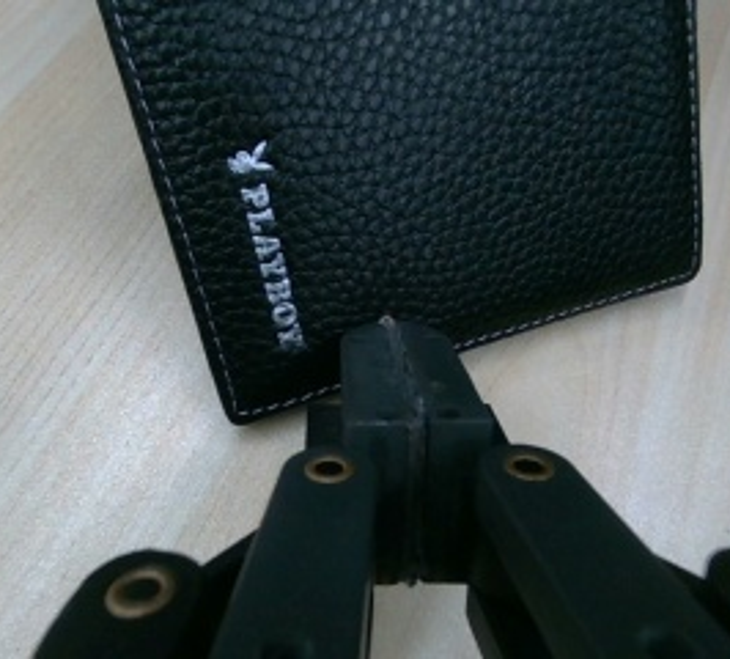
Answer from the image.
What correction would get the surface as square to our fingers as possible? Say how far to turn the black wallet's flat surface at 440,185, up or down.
Turn it 6° down.

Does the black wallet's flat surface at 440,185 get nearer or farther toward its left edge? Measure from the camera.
Nearer.

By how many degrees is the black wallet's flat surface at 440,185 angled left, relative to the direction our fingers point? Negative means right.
-12

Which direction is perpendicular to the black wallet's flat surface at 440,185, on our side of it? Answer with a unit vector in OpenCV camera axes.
x=0.24, y=0.19, z=-0.95

